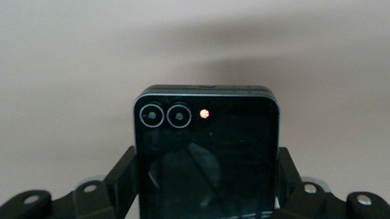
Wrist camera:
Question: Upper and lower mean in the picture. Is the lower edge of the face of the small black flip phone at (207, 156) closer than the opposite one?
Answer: No.

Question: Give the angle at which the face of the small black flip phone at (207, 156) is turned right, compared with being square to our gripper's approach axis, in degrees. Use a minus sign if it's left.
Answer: 0

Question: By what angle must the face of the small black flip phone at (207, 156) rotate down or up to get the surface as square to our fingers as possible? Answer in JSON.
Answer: {"turn": "up", "degrees": 3}

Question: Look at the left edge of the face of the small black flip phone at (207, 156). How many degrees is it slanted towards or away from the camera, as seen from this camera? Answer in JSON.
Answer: {"direction": "away", "degrees": 4}

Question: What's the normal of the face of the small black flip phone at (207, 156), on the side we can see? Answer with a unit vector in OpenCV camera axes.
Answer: x=-0.11, y=0.34, z=-0.93

